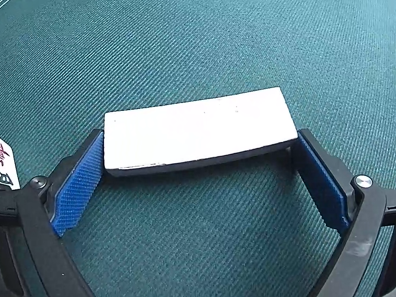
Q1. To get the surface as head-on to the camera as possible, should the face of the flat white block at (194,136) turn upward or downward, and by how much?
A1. turn it down by 23°

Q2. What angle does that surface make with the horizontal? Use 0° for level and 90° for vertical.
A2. 2°

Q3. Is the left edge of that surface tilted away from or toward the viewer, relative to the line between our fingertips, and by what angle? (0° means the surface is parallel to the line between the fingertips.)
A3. away by 1°

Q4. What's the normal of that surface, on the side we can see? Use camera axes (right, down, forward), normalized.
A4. (-0.02, -0.35, -0.94)

